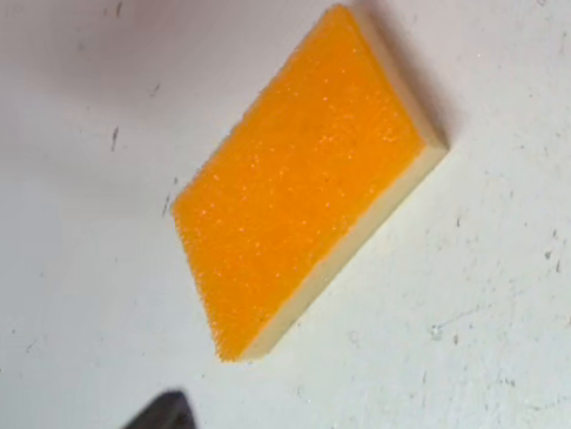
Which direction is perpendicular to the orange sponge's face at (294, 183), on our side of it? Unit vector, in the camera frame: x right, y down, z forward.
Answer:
(-0.74, -0.03, -0.67)
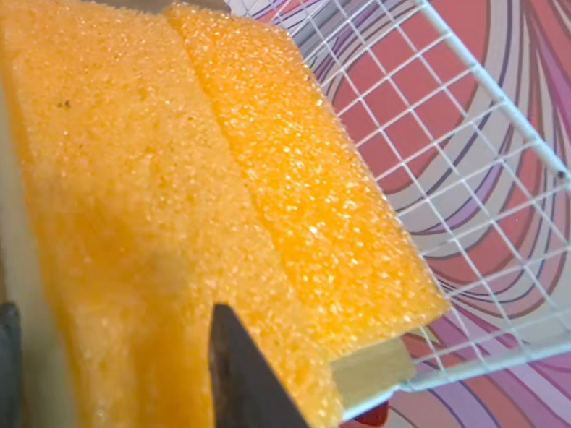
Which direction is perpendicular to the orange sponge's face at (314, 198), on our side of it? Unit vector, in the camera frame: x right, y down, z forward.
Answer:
(0.68, -0.44, -0.59)
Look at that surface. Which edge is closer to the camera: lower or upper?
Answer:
lower
